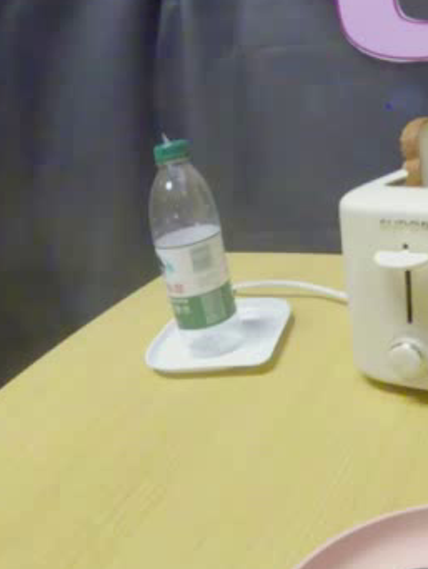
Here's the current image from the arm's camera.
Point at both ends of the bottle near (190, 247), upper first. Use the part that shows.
(171, 139) and (218, 354)

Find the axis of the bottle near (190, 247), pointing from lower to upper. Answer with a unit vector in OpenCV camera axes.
[-0.23, -0.94, -0.24]

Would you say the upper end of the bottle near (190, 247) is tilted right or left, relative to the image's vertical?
Left.

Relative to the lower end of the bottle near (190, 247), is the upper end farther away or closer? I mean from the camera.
Closer.

